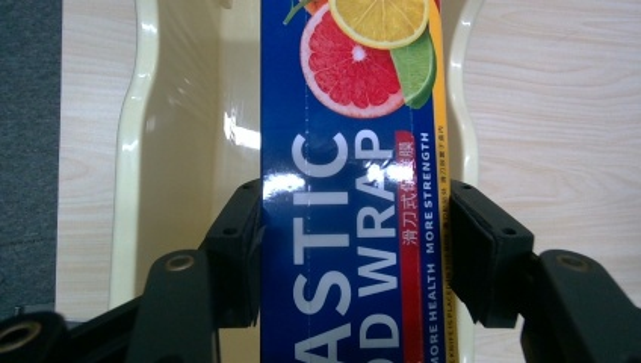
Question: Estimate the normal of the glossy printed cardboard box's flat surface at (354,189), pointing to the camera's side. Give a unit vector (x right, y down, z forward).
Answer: [0.04, -0.12, -0.99]

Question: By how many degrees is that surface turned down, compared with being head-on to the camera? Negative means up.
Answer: -6

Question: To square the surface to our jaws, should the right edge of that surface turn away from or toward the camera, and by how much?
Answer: Turn it toward the camera by 2 degrees.

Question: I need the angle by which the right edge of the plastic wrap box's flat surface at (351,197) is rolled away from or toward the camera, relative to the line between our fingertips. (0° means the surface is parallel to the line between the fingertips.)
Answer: Away from the camera by 2 degrees.

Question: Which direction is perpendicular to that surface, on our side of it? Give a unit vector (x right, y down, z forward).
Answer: [0.04, -0.12, -0.99]

